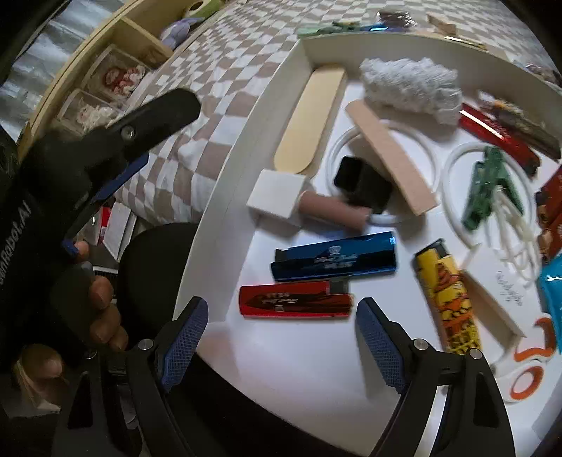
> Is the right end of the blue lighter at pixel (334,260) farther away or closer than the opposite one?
closer
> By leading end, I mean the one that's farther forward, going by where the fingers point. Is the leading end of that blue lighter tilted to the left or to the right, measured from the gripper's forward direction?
left
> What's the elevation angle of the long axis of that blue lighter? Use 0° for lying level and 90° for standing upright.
3 degrees
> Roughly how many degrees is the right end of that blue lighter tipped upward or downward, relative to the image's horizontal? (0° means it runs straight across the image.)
8 degrees up
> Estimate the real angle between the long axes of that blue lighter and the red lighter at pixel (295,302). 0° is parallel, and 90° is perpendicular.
3 degrees
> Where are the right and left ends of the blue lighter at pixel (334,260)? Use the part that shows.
(397,250) and (270,268)
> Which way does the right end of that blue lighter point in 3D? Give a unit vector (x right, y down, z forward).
x=0.88, y=-0.19, z=-0.45
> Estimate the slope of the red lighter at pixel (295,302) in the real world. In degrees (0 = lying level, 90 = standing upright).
2 degrees
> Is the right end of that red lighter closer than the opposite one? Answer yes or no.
yes
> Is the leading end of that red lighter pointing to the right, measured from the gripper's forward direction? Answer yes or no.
no
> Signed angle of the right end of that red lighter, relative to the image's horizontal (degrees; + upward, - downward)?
-1
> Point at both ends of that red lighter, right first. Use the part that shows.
(352,301) and (238,299)
